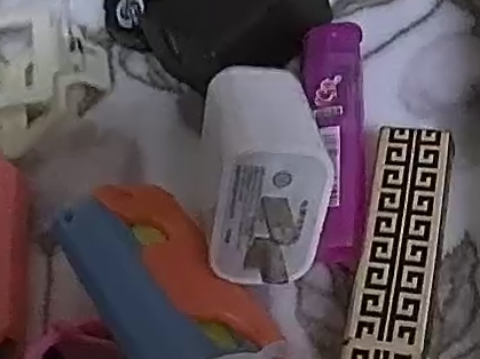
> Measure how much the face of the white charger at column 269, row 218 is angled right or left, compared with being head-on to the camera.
8 degrees right
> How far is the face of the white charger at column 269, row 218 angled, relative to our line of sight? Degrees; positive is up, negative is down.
-35
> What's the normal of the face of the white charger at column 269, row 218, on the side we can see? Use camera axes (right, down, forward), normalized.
x=0.08, y=0.52, z=-0.85
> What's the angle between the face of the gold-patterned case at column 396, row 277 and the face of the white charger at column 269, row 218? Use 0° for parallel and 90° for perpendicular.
67 degrees
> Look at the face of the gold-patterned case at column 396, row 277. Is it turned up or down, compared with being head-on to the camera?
up
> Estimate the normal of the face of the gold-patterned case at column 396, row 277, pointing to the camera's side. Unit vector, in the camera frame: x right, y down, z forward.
x=-0.27, y=-0.52, z=-0.81
